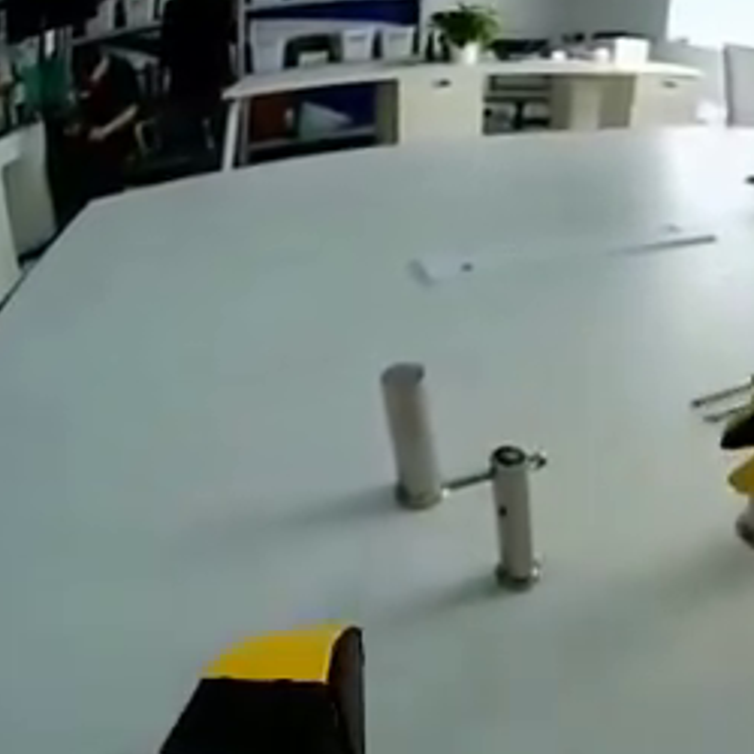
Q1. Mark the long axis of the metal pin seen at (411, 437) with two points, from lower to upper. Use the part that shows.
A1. (423, 508) and (400, 365)

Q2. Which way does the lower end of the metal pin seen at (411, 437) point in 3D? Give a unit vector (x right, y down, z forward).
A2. [0.14, 0.86, 0.49]

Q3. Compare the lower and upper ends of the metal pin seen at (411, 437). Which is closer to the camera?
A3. upper

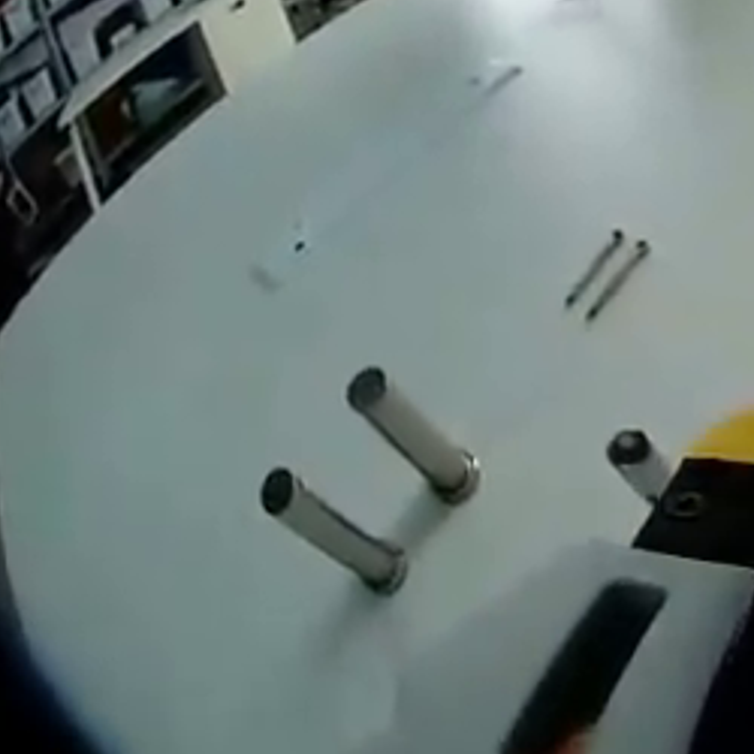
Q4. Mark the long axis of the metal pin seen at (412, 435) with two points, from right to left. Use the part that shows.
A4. (472, 490) and (355, 377)

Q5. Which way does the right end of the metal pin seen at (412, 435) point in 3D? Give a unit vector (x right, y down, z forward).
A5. [0.57, 0.59, 0.58]

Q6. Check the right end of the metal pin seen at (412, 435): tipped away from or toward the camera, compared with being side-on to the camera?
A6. away

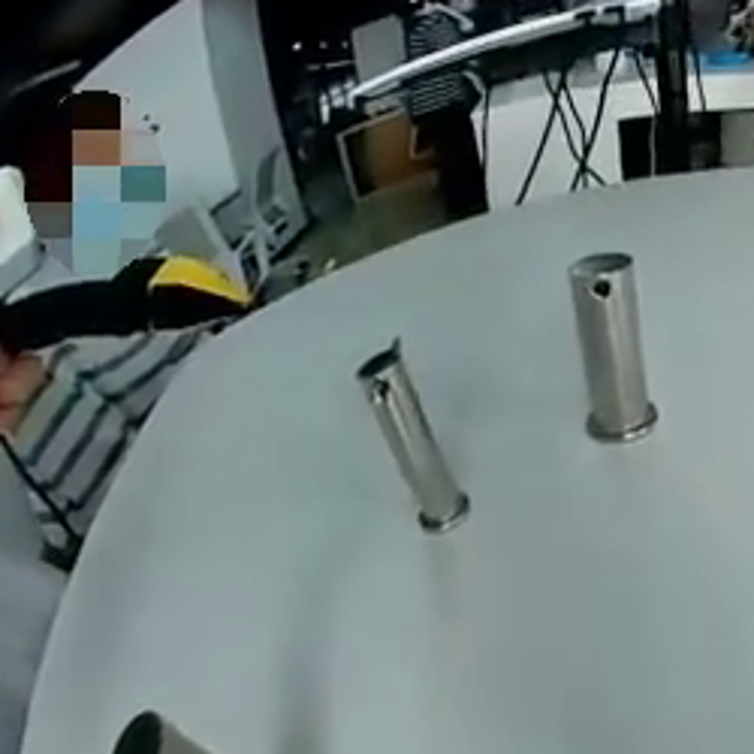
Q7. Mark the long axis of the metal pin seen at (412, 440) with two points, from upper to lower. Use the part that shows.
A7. (375, 354) and (452, 526)

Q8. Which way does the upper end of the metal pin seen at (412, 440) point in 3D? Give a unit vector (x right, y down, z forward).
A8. [-0.40, -0.81, -0.43]

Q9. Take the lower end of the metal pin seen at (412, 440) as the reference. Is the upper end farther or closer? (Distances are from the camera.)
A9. closer

